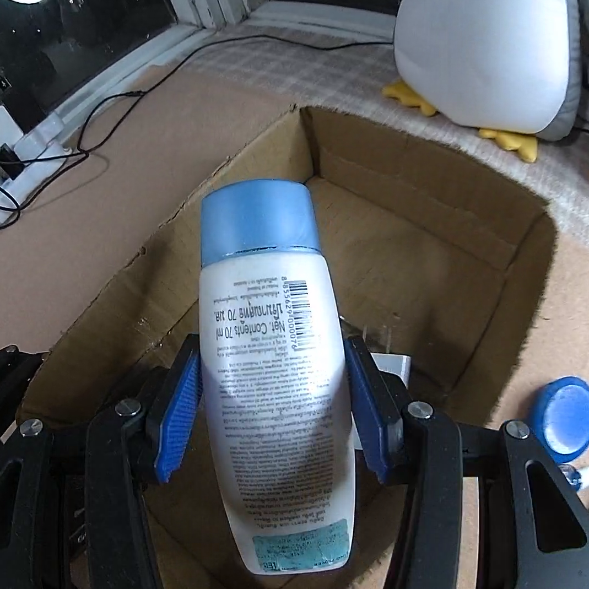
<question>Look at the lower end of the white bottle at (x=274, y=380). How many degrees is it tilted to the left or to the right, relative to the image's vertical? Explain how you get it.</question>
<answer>Ends: lower (x=300, y=574); upper (x=251, y=180)
Result: to the right by 7°</answer>
